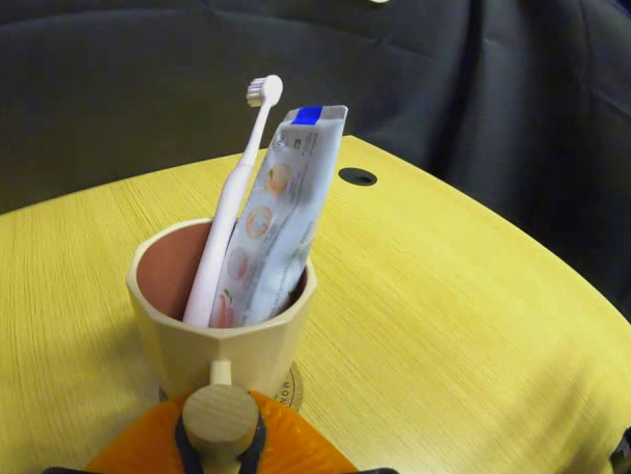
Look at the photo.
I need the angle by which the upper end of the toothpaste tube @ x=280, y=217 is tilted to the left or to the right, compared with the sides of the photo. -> Right by 20°.
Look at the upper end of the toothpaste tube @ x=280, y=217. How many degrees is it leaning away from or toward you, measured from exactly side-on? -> 0°.
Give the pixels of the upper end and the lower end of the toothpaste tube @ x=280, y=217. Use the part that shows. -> x=321, y=99 and x=235, y=334
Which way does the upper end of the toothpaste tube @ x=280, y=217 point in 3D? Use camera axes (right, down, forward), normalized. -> [0.32, -0.95, -0.03]
